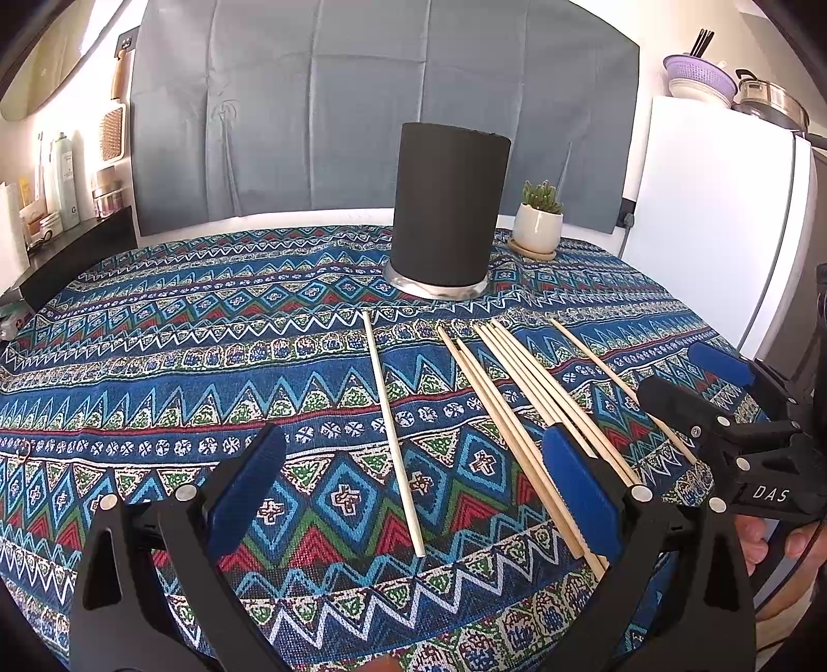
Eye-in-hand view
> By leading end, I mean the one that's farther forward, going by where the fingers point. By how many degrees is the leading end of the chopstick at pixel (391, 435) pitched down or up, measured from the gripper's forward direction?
Up by 20 deg
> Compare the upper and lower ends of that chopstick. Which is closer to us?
Lower
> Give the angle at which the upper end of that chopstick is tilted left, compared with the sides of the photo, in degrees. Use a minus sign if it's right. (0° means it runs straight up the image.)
13
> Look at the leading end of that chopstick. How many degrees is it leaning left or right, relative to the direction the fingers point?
Left by 13 deg
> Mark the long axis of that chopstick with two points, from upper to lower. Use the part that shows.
(365, 310) and (422, 557)
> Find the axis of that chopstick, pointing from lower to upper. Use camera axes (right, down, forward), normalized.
(-0.22, -0.57, 0.79)
